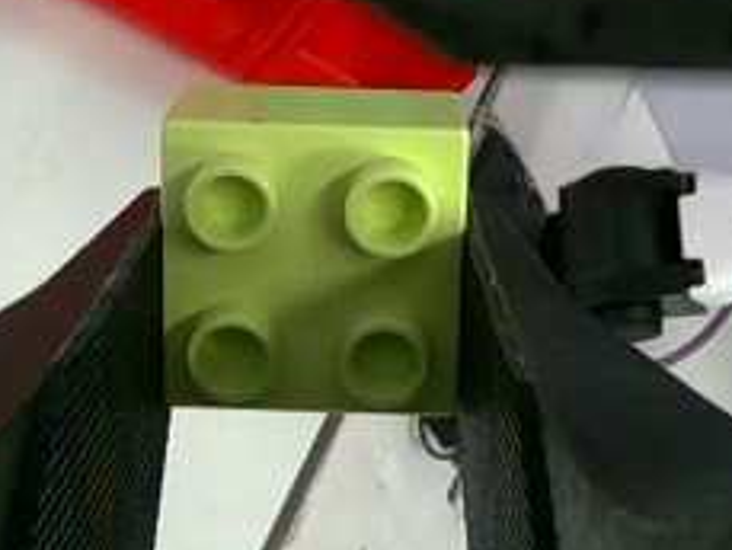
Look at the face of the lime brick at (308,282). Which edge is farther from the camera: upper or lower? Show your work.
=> Normal (right, down, forward): [-0.03, 0.35, -0.94]
Result: lower
